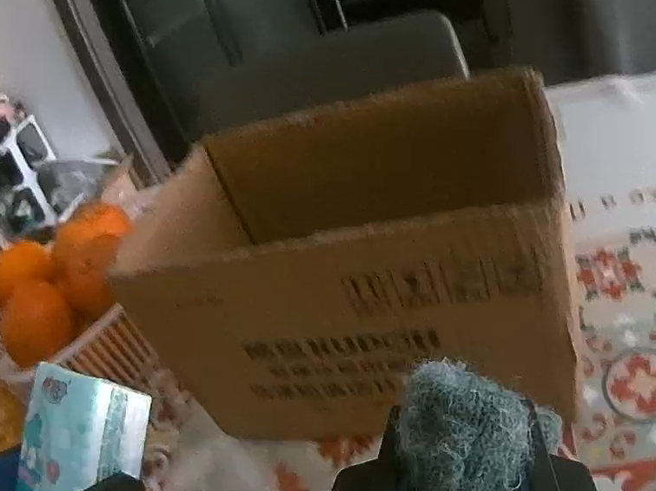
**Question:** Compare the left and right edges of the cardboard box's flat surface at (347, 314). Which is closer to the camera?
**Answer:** right

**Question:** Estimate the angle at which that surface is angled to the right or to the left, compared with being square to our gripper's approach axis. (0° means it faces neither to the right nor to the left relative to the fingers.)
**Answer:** left by 4°

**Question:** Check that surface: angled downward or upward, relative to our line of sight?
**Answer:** down

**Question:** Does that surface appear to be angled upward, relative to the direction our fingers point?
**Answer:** nope

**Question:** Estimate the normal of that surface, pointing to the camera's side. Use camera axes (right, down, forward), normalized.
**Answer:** x=-0.24, y=0.63, z=-0.74

